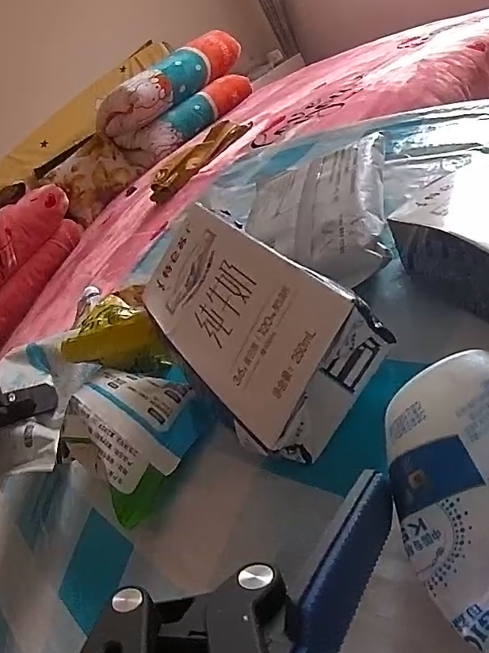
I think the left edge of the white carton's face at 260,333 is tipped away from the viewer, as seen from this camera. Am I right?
Yep.
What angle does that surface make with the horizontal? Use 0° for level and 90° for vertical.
23 degrees.
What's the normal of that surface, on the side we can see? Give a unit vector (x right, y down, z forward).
(-0.71, -0.31, -0.63)
